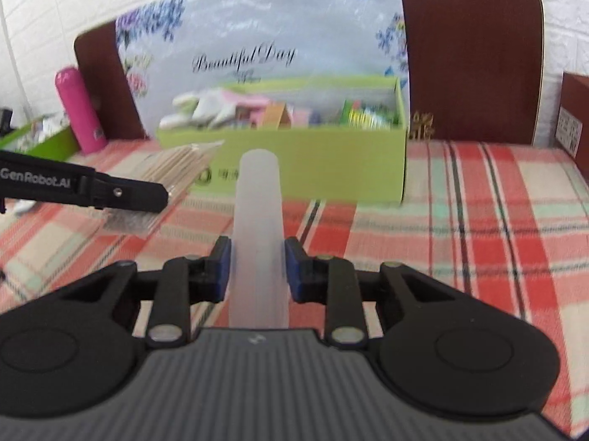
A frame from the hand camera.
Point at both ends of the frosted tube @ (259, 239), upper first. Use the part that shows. (258, 149) and (259, 328)
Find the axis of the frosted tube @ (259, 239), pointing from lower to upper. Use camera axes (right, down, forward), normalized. x=-0.09, y=-0.74, z=0.67
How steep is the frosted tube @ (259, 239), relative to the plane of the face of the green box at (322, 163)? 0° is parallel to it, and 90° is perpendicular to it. 70°
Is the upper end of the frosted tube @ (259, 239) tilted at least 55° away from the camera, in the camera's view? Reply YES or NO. NO
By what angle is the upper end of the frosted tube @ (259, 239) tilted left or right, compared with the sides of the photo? 0°
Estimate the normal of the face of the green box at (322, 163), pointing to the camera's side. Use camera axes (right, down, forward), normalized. x=-0.26, y=0.68, z=-0.69
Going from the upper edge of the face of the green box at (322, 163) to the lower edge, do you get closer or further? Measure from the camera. further
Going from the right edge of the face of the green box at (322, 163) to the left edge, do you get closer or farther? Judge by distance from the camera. farther
